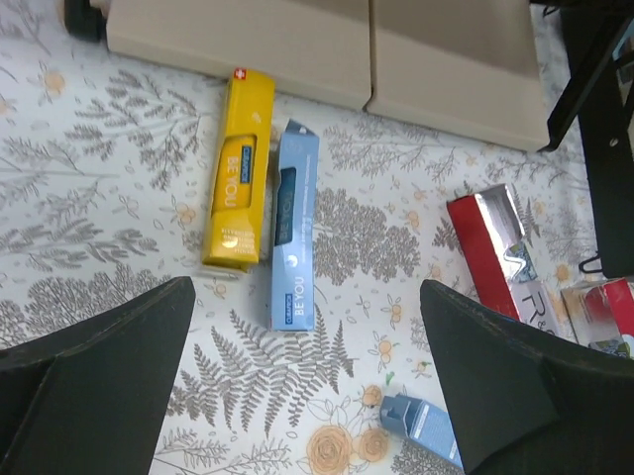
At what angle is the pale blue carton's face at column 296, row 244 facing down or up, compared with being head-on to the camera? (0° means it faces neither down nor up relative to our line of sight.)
Up by 11°.
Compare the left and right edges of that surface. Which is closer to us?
The left edge.
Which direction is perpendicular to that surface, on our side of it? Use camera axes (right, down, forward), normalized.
(0.25, -0.20, -0.95)
